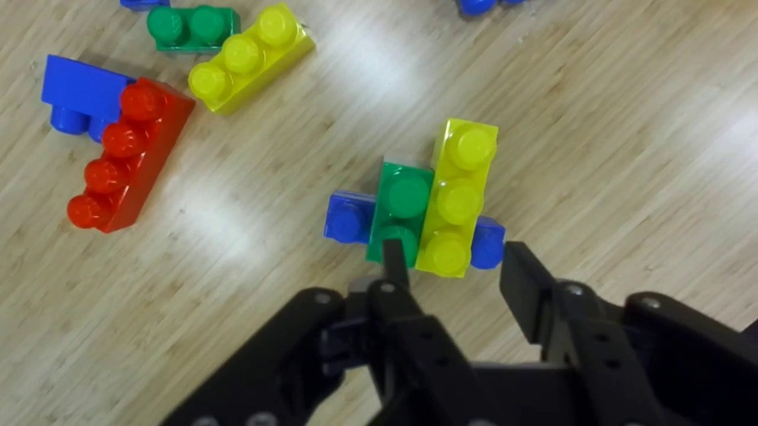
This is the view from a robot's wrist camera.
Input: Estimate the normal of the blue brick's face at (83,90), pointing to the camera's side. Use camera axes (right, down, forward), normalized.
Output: (-0.03, 0.15, -0.99)
